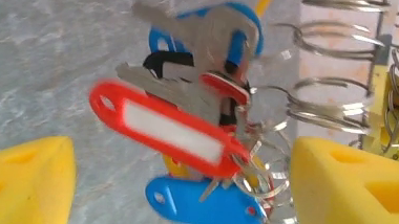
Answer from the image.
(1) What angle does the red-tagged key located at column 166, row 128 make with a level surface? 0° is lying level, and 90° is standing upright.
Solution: 42 degrees
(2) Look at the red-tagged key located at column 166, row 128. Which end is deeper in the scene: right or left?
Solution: right
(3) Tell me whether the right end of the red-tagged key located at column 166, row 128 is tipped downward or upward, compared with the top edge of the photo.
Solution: down
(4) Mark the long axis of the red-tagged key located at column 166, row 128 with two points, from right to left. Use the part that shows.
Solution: column 244, row 167 and column 91, row 92
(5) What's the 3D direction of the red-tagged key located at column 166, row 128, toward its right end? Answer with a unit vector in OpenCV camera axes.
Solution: [0.87, 0.42, 0.25]
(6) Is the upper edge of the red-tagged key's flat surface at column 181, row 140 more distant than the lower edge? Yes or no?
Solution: no
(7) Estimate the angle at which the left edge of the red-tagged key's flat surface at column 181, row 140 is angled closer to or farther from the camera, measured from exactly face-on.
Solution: 2 degrees closer
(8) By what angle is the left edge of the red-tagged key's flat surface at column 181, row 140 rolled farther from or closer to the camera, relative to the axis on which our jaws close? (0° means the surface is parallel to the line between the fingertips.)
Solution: 2 degrees closer
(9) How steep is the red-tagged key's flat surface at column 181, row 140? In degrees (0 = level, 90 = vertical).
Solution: 56 degrees
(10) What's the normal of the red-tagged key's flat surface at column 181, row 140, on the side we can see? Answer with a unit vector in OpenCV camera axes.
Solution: [0.07, 0.43, -0.90]
